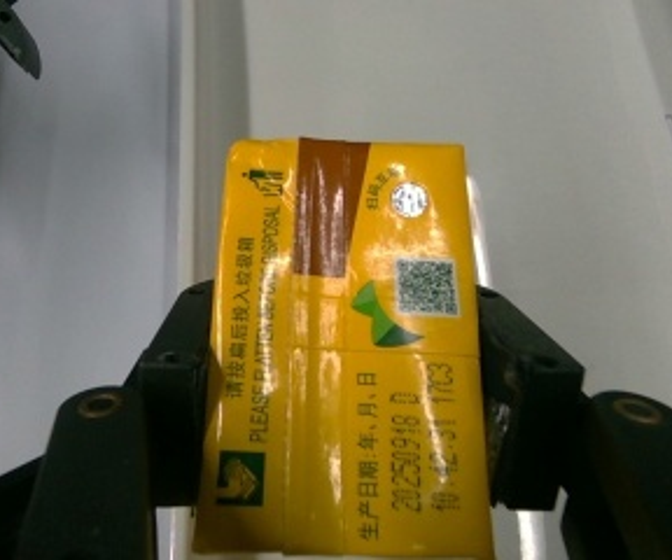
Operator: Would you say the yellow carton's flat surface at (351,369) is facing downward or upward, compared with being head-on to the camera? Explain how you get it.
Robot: Normal (right, down, forward): (0.08, -0.31, -0.95)
Result: upward
